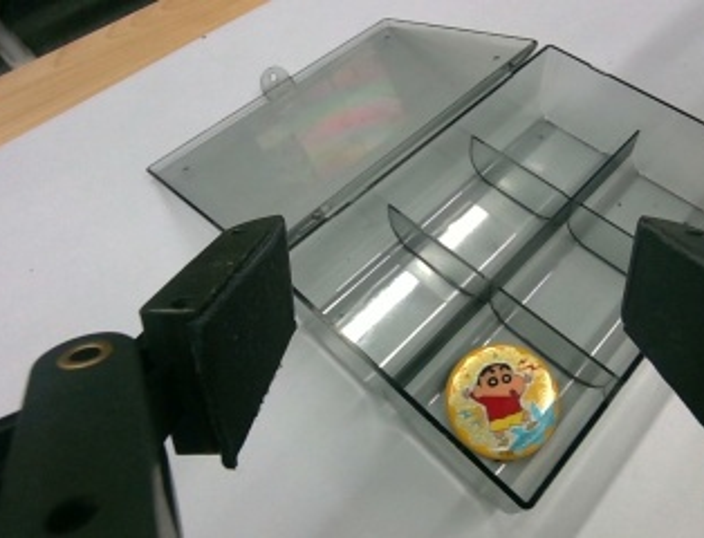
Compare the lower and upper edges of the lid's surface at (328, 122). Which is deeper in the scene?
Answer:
the upper edge
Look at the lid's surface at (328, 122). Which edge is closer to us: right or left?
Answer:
the right edge
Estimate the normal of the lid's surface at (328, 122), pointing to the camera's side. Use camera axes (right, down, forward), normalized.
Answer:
(-0.14, -0.52, -0.84)
